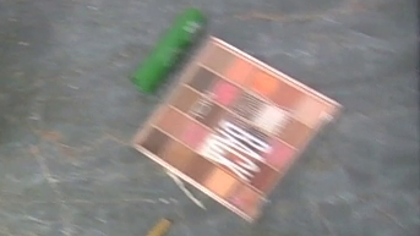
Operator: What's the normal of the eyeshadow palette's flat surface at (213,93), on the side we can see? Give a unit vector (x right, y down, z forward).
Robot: x=0.00, y=-0.40, z=-0.92
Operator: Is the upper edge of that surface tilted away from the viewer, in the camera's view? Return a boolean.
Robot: True
